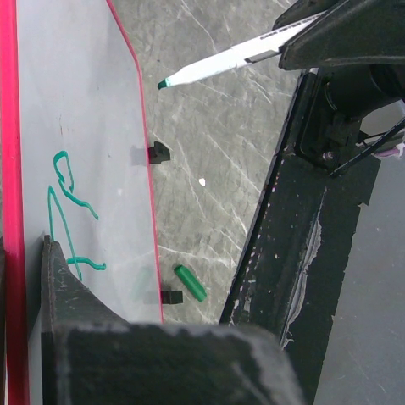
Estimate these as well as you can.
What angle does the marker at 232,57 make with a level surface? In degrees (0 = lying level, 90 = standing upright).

32°

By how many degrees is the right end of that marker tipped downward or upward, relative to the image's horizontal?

upward by 22°

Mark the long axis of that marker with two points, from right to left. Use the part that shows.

326,19 and 157,88

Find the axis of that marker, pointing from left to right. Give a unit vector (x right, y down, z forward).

x=0.95, y=-0.30, z=0.03

